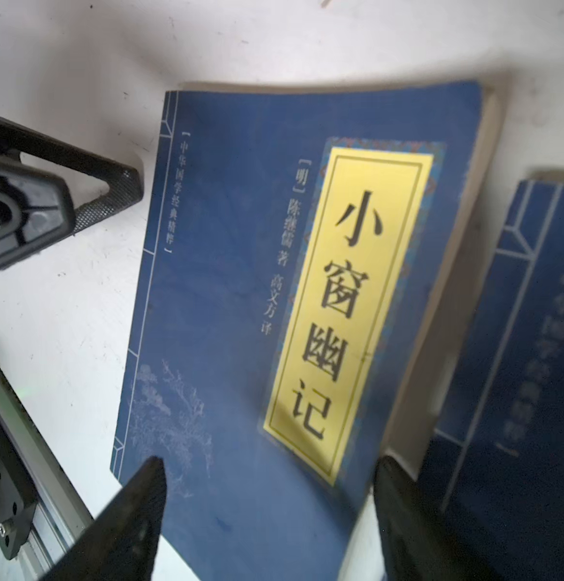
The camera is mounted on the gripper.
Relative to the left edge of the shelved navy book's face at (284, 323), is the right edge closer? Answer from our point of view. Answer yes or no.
Yes.
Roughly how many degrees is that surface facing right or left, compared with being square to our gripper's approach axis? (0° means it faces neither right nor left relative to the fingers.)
39 deg left.
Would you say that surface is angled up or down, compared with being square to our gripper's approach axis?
Up.
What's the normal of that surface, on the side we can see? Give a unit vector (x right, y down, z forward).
[-0.55, 0.06, -0.83]
